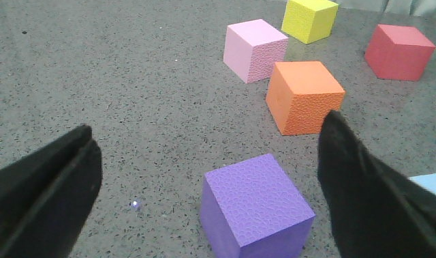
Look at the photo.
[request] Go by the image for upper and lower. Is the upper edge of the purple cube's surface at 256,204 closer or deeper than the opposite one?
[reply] deeper
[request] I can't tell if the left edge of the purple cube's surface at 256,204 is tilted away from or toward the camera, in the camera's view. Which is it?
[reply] toward
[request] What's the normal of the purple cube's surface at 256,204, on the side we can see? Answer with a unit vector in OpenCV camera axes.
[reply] x=0.09, y=-0.72, z=-0.69
